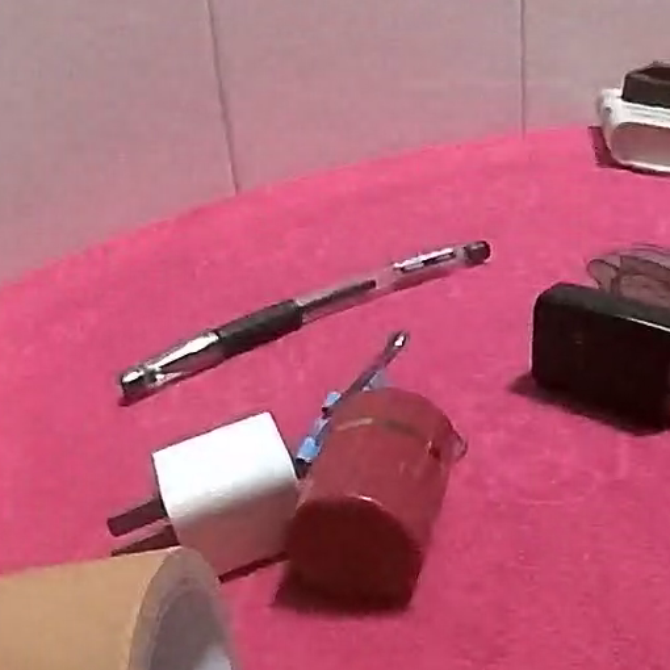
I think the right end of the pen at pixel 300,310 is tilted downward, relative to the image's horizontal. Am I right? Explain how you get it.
Ends: right 489,246; left 117,393
Result: No
